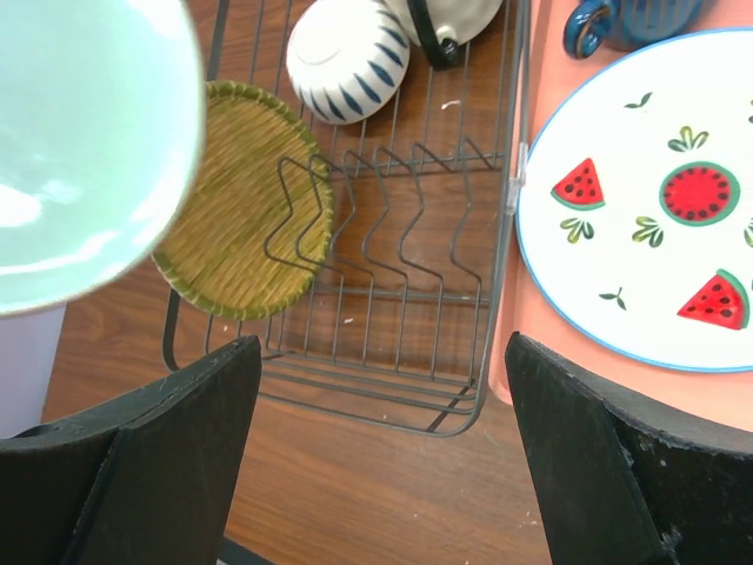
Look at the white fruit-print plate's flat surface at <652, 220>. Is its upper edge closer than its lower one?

no

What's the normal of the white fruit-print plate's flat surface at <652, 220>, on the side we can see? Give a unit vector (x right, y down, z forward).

x=-0.47, y=-0.16, z=-0.87

